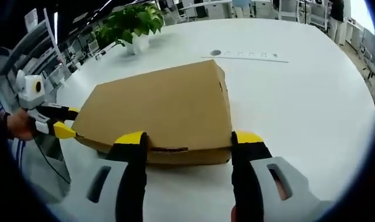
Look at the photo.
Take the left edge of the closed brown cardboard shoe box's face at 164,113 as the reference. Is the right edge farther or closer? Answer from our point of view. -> closer
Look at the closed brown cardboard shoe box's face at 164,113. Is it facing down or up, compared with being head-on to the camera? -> up
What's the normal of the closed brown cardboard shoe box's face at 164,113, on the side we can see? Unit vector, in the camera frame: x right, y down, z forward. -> x=-0.26, y=-0.55, z=-0.79
